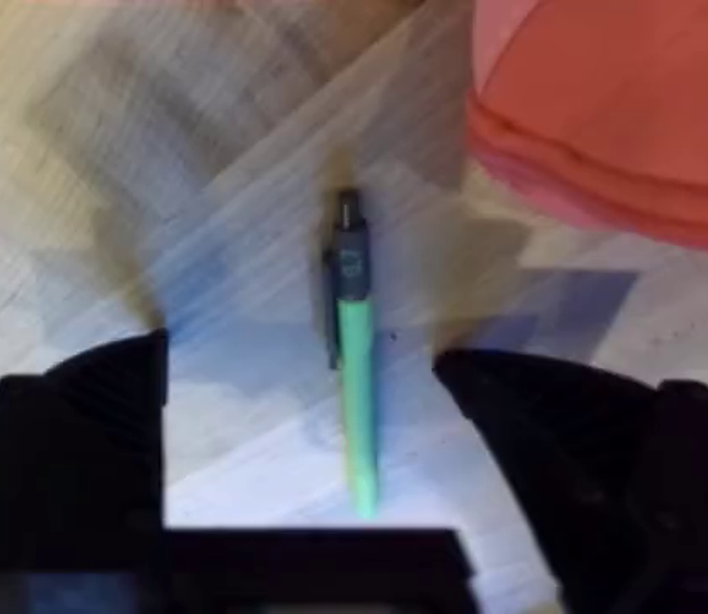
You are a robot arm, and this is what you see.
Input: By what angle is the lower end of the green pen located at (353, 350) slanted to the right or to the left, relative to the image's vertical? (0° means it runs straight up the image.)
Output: To the right by 4°.
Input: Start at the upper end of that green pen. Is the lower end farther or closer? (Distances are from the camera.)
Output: Farther.
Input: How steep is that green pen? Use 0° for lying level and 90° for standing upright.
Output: 1°.
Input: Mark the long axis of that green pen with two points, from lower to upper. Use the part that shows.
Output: (364, 517) and (343, 190)
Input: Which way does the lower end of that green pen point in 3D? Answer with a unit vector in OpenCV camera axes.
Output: [0.05, 0.79, 0.62]
